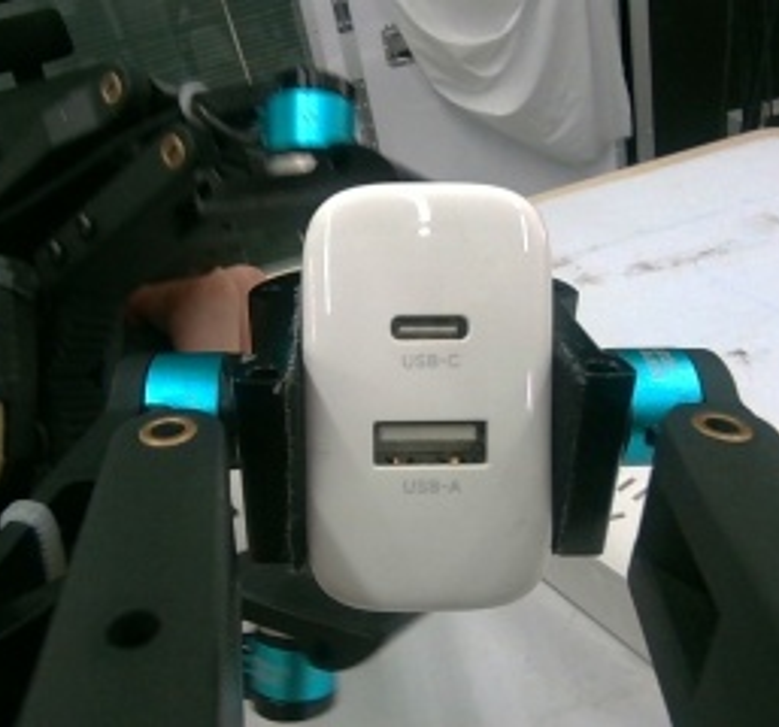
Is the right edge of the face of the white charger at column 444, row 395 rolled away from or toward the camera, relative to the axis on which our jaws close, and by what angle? toward by 1 deg
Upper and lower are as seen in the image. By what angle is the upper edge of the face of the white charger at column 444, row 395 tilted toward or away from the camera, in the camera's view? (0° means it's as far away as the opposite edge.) toward by 5 deg
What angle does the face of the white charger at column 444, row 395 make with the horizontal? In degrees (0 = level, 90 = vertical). 66 deg
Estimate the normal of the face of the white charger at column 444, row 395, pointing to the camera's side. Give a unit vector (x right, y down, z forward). [0.04, 0.05, -1.00]
